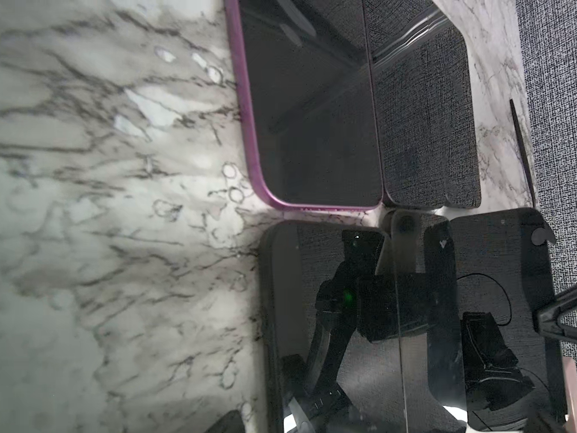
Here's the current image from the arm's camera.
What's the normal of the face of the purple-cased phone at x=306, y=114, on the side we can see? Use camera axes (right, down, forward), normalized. x=0.52, y=-0.19, z=-0.84
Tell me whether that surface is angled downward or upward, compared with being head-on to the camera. up
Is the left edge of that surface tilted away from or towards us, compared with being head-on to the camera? towards
